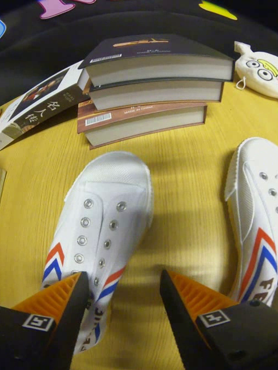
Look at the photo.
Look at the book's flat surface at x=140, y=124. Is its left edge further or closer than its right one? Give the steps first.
Normal (right, down, forward): (0.18, 0.84, -0.51)
Result: closer

